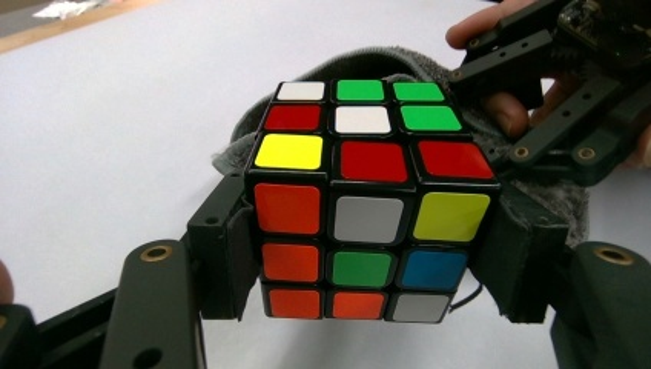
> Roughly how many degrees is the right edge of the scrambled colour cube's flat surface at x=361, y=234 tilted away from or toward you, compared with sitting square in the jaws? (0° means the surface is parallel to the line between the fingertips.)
3° toward me.
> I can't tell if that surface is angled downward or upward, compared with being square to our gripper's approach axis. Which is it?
Downward.
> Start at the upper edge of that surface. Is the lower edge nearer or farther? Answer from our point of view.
Farther.
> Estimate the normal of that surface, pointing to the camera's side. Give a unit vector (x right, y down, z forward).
(-0.05, 0.54, -0.84)
